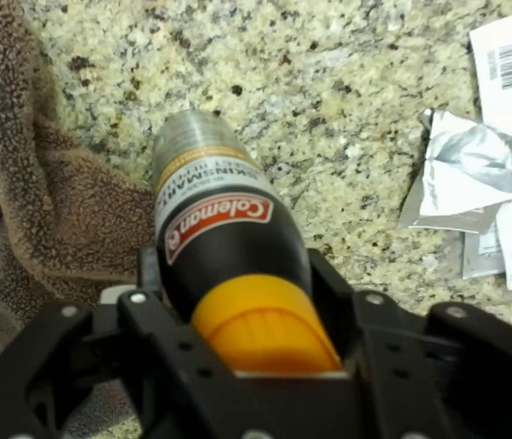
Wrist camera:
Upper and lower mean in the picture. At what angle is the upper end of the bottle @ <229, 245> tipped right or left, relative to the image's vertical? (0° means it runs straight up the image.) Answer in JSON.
{"direction": "left", "degrees": 21}
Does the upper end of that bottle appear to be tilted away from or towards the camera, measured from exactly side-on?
away
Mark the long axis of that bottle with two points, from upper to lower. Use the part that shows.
<178, 112> and <284, 388>
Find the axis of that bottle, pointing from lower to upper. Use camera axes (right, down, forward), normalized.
[-0.28, -0.58, 0.76]
